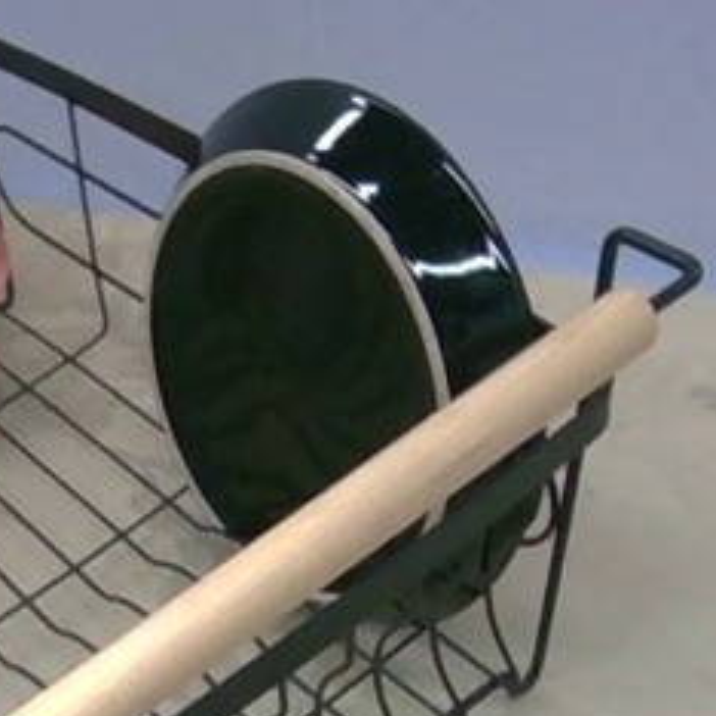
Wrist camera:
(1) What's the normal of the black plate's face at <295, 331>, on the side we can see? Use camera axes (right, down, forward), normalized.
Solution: (-0.73, 0.29, -0.62)
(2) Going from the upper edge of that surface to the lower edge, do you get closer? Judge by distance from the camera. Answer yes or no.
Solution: no
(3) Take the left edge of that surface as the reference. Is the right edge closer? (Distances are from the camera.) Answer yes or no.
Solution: yes
